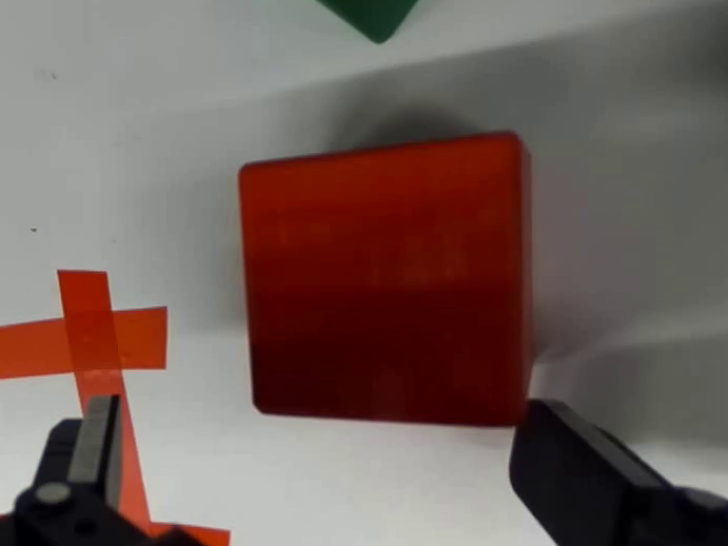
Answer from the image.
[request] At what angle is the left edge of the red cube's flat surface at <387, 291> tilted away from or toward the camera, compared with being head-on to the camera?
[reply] 13 degrees away.
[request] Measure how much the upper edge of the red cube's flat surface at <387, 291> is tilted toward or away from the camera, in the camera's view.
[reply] 8 degrees toward.
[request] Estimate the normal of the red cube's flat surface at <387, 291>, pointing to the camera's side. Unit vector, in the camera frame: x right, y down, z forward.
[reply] (-0.25, 0.11, -0.96)
